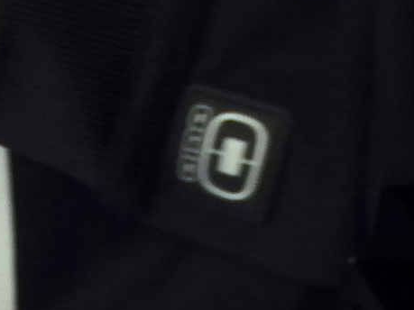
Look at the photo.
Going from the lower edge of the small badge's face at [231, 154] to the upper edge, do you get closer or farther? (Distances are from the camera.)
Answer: Closer
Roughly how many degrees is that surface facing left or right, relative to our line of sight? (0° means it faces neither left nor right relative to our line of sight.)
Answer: 13 deg left
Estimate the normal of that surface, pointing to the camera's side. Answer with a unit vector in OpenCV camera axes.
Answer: [-0.24, 0.22, -0.94]
